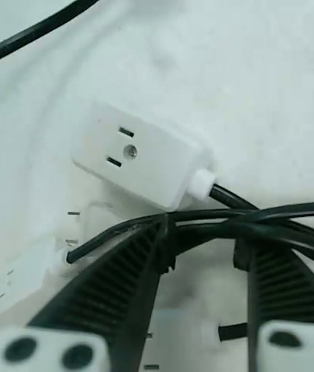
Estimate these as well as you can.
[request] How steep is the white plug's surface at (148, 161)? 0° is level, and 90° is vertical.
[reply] 3°
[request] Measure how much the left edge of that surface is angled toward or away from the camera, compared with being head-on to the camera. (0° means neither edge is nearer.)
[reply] 30° away from the camera
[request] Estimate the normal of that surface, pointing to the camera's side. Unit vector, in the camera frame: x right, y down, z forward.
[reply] (-0.48, 0.05, -0.88)
